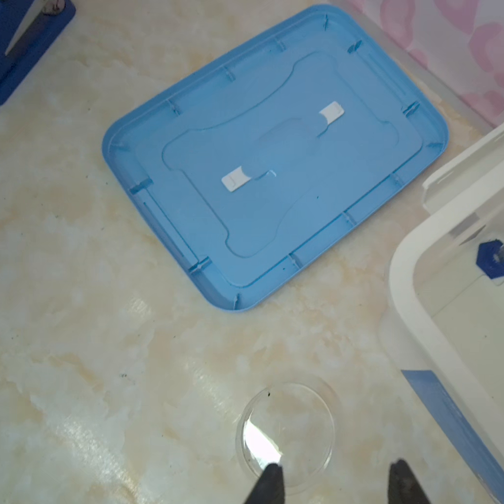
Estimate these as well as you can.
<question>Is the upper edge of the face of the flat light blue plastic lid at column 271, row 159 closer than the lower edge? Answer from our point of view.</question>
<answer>no</answer>
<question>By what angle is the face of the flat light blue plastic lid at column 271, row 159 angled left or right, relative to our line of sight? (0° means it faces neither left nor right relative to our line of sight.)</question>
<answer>left by 6°</answer>
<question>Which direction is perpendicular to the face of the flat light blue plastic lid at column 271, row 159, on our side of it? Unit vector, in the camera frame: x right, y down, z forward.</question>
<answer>(-0.15, -0.35, -0.93)</answer>
